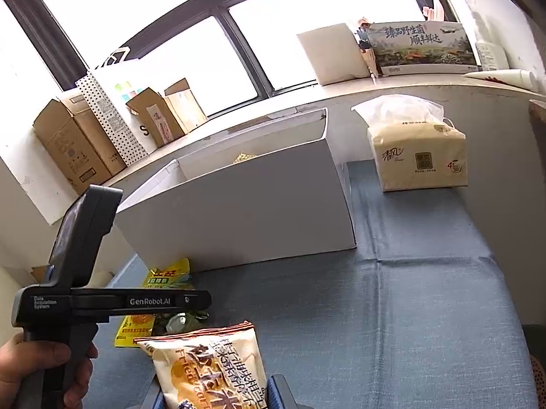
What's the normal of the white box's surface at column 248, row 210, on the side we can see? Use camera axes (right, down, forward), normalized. [-0.18, 0.46, -0.87]
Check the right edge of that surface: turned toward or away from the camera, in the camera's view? toward
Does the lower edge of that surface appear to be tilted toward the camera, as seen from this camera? no
